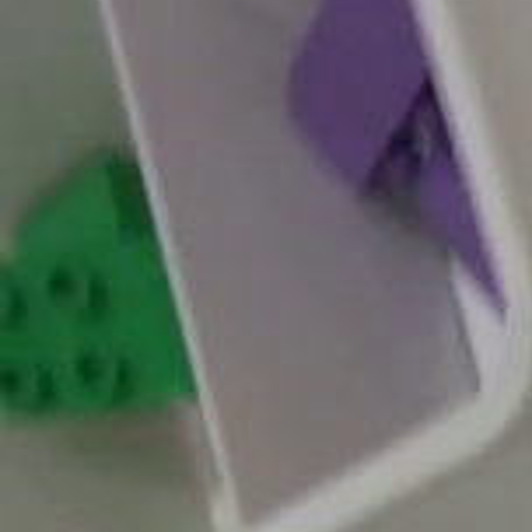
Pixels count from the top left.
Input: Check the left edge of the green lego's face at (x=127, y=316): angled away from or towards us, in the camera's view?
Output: Away
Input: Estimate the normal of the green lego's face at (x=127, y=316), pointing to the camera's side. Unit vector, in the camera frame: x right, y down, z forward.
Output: (-0.47, -0.01, -0.88)
